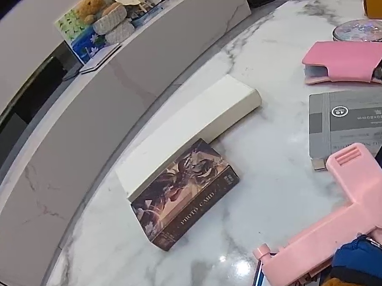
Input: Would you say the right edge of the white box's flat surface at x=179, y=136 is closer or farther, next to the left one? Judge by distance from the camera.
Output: Closer.
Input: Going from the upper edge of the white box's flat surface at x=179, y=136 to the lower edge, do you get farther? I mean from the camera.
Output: No.
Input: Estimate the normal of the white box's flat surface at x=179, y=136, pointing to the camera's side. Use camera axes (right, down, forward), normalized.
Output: (-0.48, -0.63, -0.62)
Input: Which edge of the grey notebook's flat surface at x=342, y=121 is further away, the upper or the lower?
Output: Upper.
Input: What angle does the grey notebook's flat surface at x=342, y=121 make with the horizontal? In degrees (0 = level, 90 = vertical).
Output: 2 degrees.
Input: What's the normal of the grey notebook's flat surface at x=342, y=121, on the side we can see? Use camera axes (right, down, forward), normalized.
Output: (-0.47, -0.65, -0.59)
